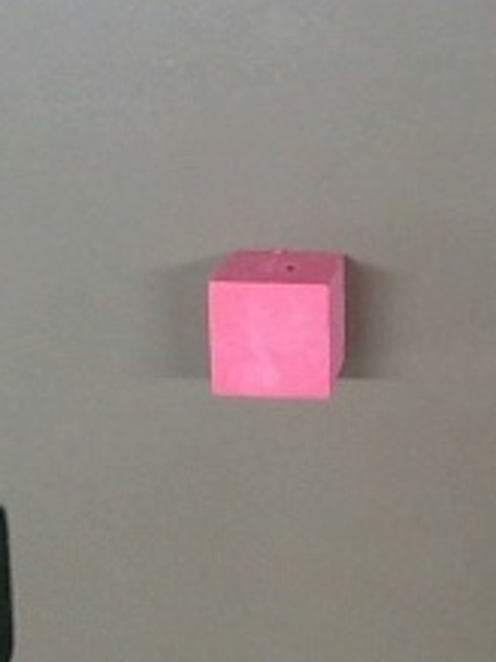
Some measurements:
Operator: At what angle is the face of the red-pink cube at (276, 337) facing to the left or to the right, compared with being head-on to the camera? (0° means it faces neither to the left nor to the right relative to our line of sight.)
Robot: 10° to the left
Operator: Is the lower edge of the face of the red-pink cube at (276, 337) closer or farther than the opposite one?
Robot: farther
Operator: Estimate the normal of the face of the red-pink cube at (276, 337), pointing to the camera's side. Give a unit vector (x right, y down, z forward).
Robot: x=-0.19, y=0.28, z=-0.94
